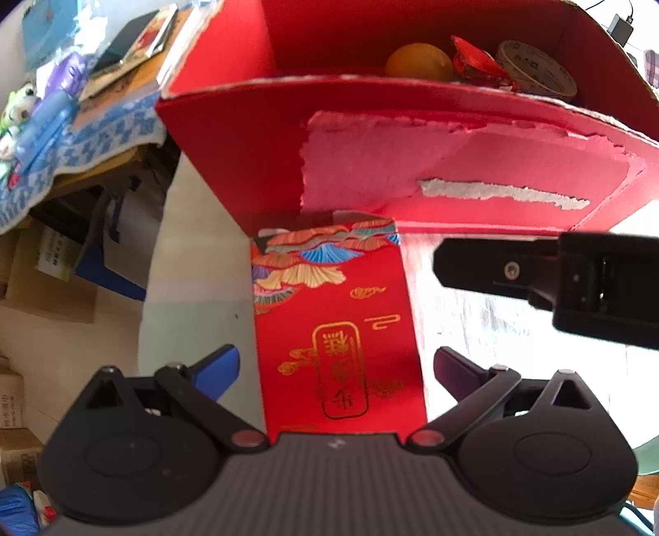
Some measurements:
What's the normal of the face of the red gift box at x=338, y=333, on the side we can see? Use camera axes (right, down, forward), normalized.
[-0.06, -0.30, -0.95]
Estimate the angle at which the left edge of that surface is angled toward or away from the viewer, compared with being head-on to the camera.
2 degrees away.
